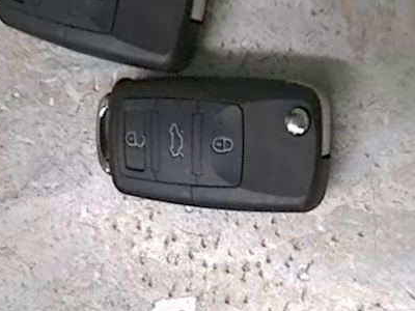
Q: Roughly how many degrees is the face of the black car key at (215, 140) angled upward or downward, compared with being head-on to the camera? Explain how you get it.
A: Normal (right, down, forward): (-0.34, 0.01, -0.94)
Result: 1 degree up
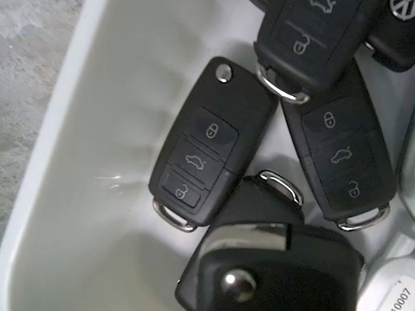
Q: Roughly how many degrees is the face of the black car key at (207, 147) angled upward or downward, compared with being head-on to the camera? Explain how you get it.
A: Normal (right, down, forward): (-0.30, 0.00, -0.95)
Result: 1 degree up
